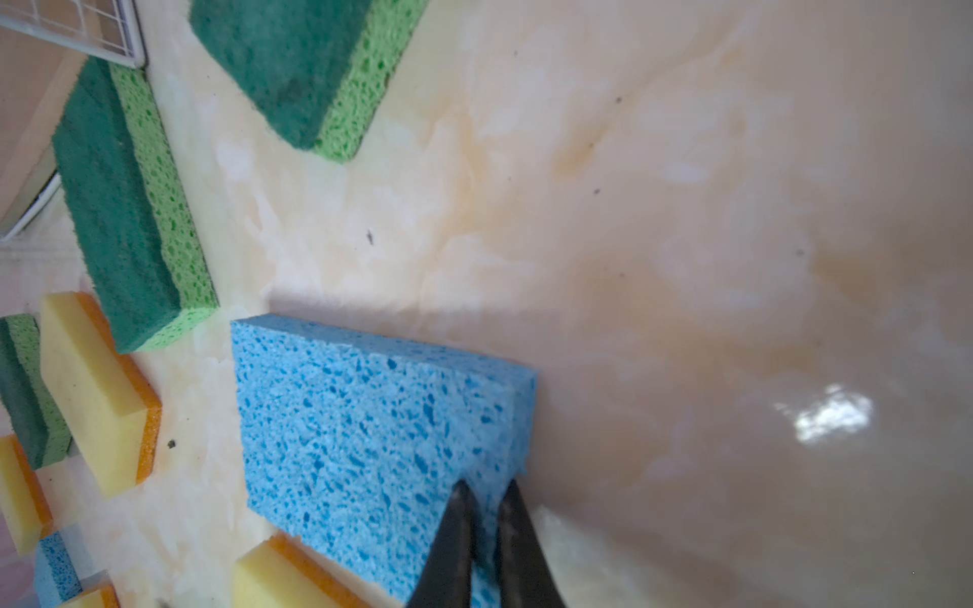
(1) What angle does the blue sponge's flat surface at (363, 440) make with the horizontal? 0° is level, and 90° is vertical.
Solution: 2°.
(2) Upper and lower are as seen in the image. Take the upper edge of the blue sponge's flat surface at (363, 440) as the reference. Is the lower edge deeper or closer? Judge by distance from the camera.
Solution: Deeper.
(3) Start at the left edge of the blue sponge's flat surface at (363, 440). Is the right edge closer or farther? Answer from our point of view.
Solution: Closer.
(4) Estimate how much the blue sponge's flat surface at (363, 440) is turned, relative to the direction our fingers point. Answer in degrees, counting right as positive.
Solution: -28
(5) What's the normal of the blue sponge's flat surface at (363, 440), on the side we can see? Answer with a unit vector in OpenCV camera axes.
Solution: [-0.43, 0.12, -0.89]
